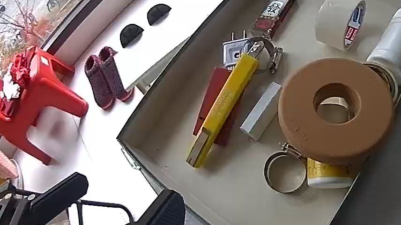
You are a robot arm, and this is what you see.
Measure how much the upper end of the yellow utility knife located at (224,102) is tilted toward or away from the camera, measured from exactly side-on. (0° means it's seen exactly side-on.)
toward by 5 degrees
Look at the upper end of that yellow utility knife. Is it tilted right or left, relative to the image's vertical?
right
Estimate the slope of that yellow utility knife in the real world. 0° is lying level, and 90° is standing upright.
15 degrees
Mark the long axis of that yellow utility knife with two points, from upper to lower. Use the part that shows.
(260,41) and (191,165)
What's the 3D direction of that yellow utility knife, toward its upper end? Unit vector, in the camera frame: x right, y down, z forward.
(0.47, -0.87, -0.15)
